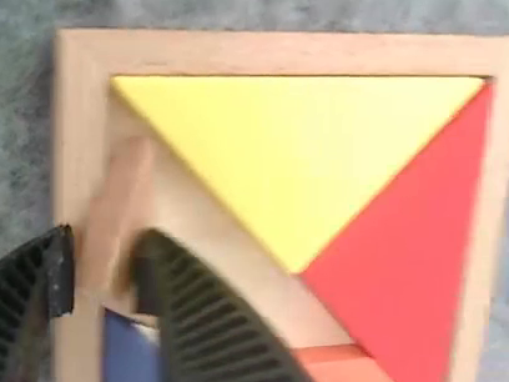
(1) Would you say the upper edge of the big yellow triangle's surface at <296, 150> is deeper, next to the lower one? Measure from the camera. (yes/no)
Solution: No.
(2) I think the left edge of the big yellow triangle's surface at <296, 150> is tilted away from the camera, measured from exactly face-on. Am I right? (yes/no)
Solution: No.
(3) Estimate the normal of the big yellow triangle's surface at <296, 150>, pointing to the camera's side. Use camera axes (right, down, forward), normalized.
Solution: (0.47, 0.25, -0.85)
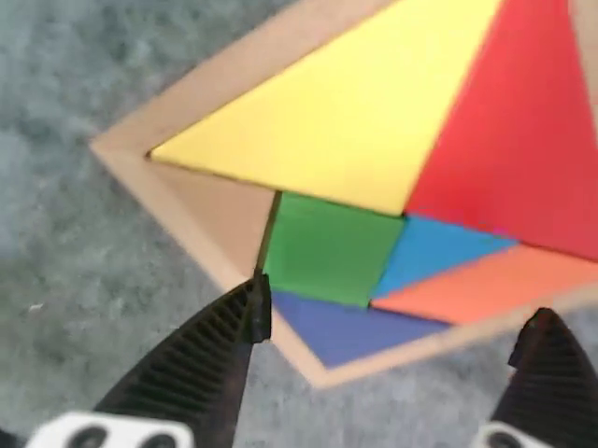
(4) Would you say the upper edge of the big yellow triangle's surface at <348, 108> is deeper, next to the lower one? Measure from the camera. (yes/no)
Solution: No.
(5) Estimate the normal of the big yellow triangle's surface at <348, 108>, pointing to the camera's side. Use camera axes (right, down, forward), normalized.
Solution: (-0.04, 0.55, -0.83)
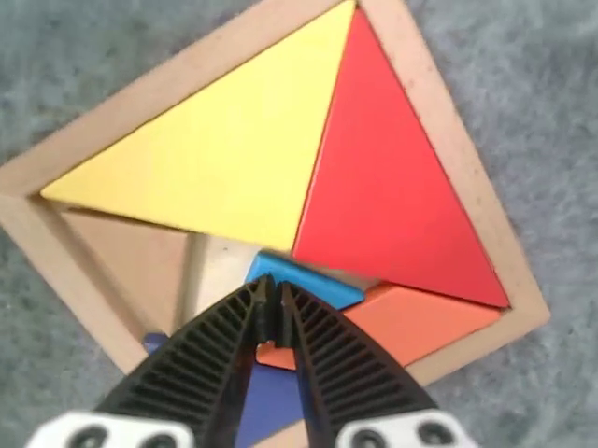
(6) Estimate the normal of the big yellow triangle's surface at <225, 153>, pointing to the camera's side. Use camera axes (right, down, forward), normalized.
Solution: (0.05, 0.24, -0.97)
